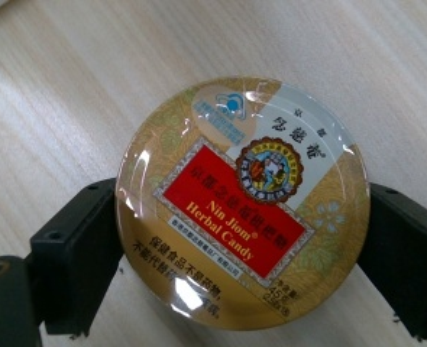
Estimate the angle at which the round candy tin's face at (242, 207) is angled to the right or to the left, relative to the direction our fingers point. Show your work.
Normal (right, down, forward): [0.03, 0.00, -1.00]
Fingers: [-0.03, -0.30, 0.95]
Result: 0°
